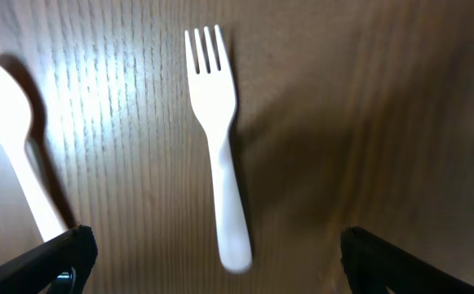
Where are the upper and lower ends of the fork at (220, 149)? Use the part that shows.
(204, 26) and (236, 273)

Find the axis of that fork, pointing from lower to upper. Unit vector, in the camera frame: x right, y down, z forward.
[-0.11, -0.95, -0.30]

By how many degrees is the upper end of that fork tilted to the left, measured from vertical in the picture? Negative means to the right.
7

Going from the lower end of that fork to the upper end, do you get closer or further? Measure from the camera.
Closer.

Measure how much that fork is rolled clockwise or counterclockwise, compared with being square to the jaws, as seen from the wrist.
Counterclockwise by 8°.

